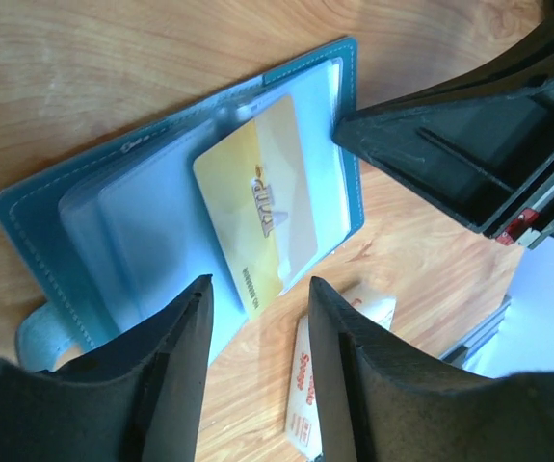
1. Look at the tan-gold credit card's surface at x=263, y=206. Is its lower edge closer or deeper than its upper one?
Deeper.
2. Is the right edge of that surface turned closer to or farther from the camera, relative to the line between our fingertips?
Farther from the camera.
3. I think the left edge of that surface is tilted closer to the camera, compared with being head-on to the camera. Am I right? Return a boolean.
True
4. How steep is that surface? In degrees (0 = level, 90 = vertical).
8 degrees.
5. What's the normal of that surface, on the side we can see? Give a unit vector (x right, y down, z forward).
[0.77, 0.27, -0.58]
